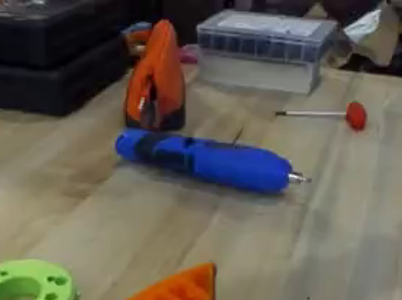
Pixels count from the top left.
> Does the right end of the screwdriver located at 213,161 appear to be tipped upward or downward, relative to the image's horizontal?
Down
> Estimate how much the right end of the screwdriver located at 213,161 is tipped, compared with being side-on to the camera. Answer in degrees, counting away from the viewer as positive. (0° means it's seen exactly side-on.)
-22
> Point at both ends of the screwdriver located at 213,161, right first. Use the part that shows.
309,182 and 116,140
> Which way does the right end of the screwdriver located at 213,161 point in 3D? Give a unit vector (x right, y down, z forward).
[0.90, 0.18, -0.39]
